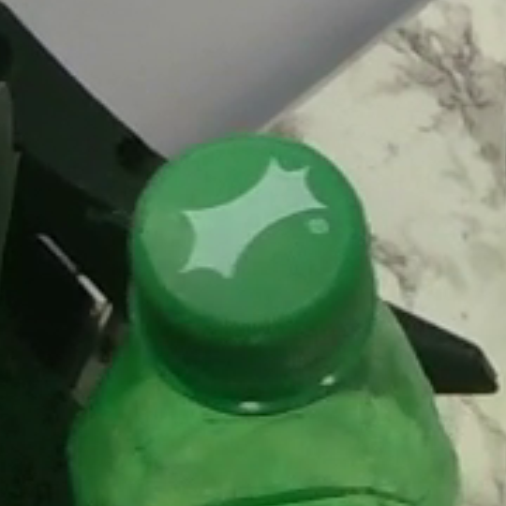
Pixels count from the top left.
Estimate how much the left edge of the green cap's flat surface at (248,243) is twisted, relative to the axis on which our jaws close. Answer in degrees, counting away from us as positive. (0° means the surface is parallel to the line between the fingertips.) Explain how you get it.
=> Normal (right, down, forward): [-0.03, -0.33, -0.94]
Line between the fingertips: [1.00, -0.01, -0.06]
Result: -1
